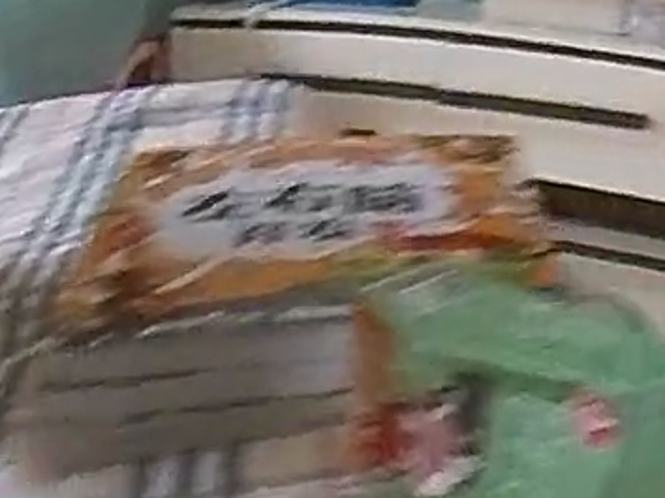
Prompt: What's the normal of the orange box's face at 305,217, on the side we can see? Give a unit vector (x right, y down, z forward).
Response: x=0.01, y=-0.92, z=-0.40

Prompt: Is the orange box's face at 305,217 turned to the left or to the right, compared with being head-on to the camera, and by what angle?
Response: 0°

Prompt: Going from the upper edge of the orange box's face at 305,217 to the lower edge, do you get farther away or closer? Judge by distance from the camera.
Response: Closer

